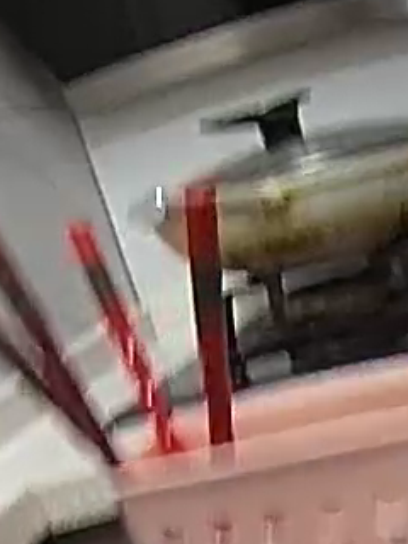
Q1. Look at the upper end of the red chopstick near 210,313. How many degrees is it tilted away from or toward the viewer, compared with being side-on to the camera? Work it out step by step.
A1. Ends: upper 198,182; lower 223,445
Axis, lower to upper (right, down, forward): (-0.10, -0.91, -0.41)
Result: toward the viewer by 27°

